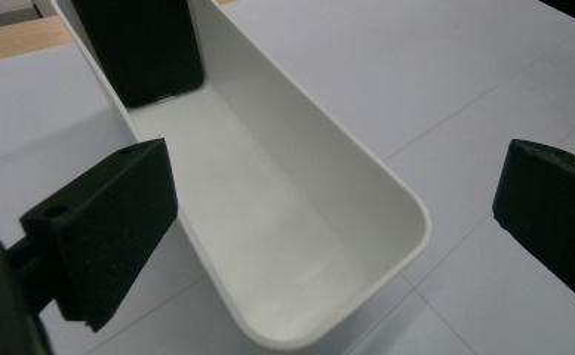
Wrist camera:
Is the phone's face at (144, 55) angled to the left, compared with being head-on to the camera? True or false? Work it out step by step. Normal (right, down, forward): (0.52, 0.59, -0.62)
Result: false
